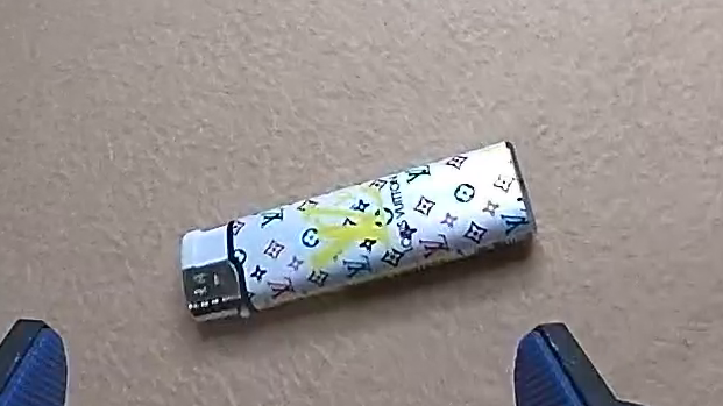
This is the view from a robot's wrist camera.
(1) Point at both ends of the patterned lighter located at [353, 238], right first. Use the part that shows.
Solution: [526, 188] and [179, 283]
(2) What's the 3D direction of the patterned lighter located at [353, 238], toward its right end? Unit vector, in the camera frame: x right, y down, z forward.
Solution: (0.94, -0.27, -0.21)
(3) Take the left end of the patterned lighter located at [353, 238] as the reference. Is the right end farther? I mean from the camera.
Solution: no
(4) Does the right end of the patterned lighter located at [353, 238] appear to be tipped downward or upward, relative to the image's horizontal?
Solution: up
